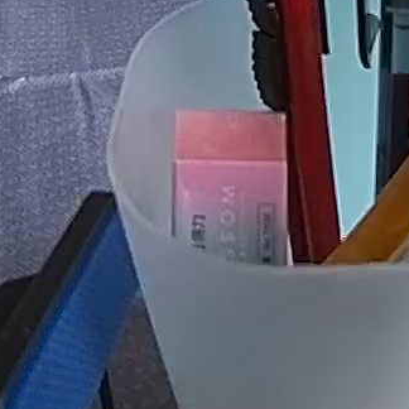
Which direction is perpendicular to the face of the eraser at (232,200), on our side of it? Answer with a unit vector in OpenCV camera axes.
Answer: [-0.06, -0.17, -0.98]
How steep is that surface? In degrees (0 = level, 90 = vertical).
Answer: 35 degrees
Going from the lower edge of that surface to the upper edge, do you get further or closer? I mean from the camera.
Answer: further
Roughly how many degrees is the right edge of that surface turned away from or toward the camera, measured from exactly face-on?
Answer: toward the camera by 1 degree
